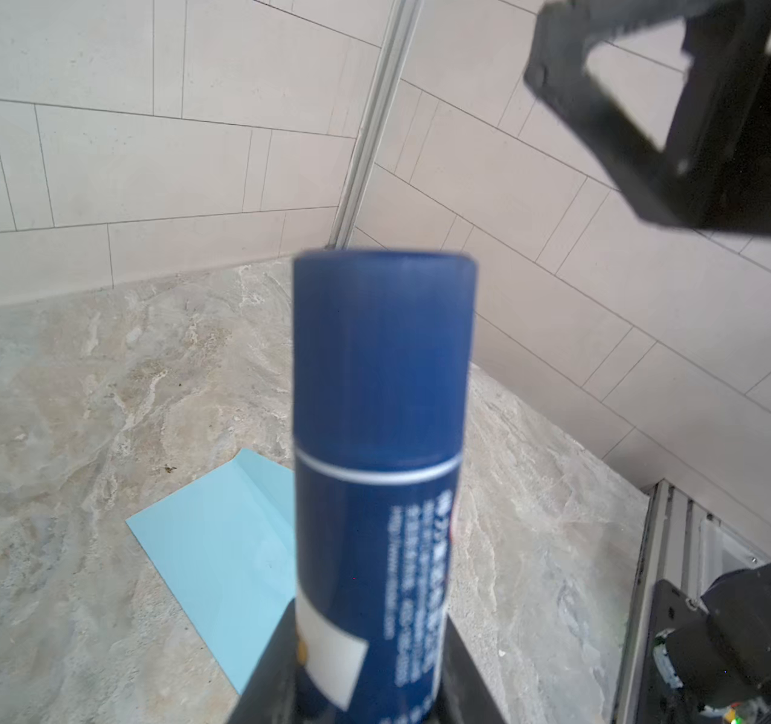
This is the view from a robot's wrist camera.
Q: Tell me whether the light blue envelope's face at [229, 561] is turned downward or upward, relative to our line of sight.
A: upward
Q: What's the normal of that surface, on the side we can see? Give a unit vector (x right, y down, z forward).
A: (0.36, -0.75, -0.56)
